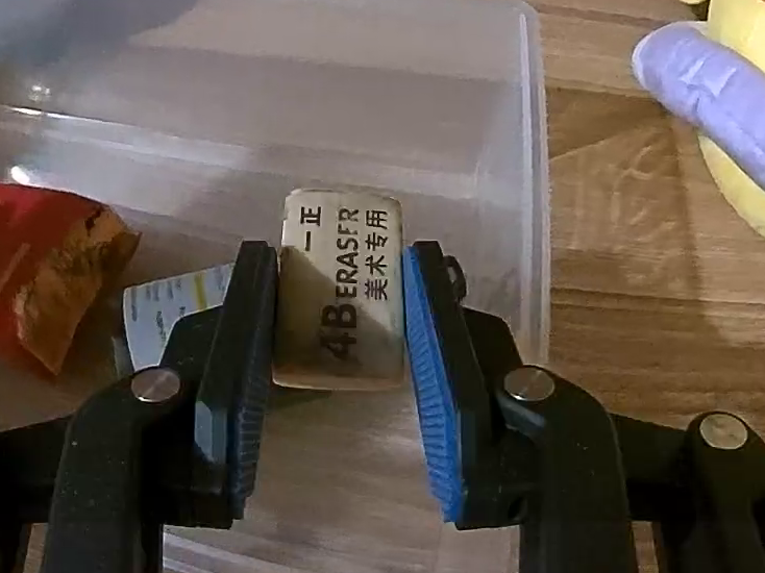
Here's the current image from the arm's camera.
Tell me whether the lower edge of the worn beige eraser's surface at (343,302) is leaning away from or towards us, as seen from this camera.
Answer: Towards us.
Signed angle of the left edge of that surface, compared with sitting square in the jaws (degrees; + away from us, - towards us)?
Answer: -6
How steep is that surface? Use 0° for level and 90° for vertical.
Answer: 11°.
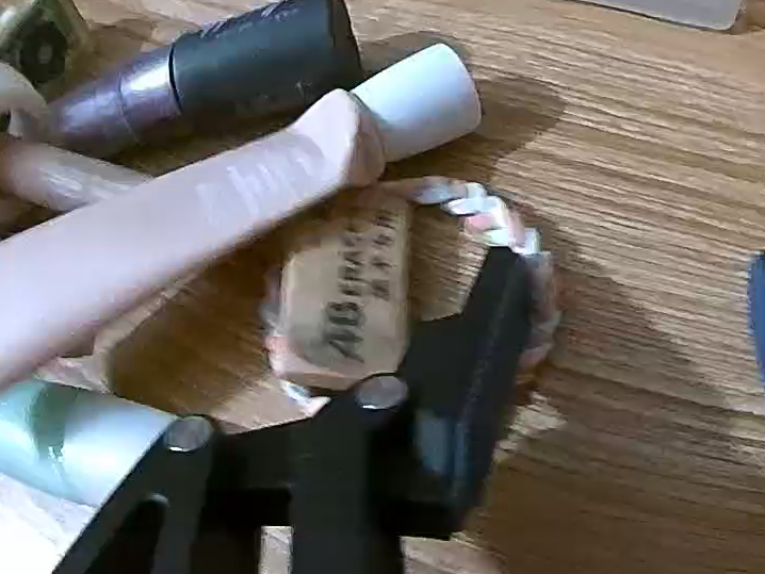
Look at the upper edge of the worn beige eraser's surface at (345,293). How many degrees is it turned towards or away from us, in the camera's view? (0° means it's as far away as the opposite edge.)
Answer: Away from us by 26°.
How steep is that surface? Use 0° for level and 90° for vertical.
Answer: 17°.
